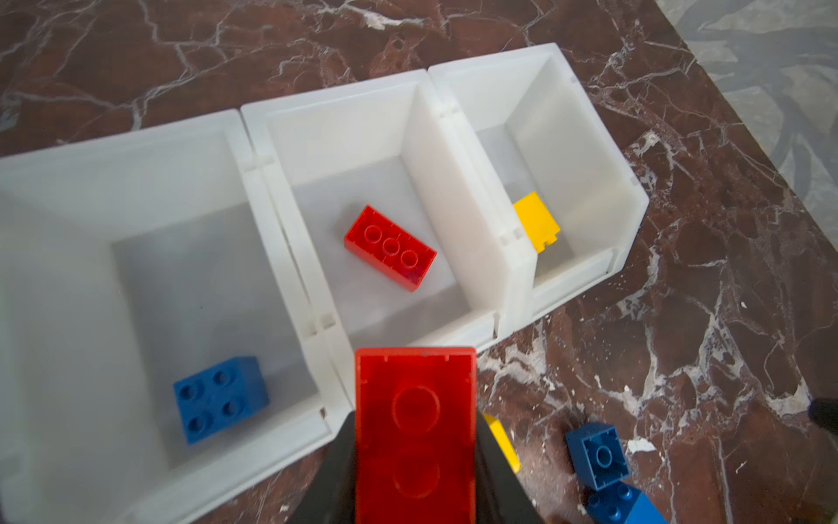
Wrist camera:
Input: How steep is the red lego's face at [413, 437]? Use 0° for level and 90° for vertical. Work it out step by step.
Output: Normal (right, down, forward): [-0.04, -0.03, -1.00]
Up: [0.22, -0.28, -0.94]
Result: 21°
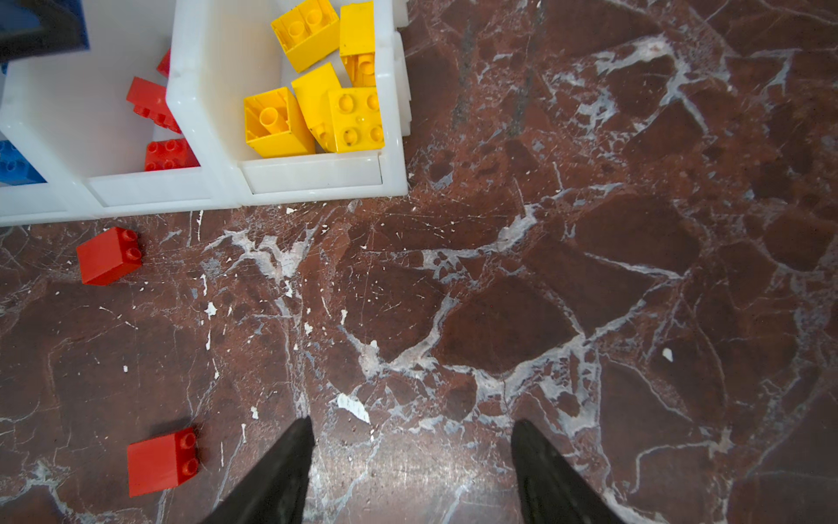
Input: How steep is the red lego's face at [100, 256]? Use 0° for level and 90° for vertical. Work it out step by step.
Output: Normal (right, down, forward): [-0.12, -0.16, -0.98]
Up: [-0.11, -0.16, -0.98]
Result: 0°
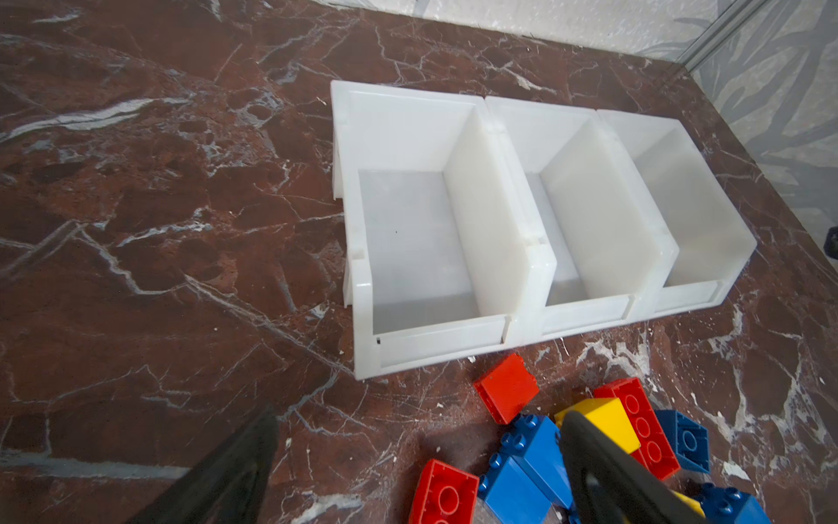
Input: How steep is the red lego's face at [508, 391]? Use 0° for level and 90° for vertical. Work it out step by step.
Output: Normal (right, down, forward): [0.27, -0.37, -0.89]
Up: [0.27, -0.40, -0.88]
Result: 2°
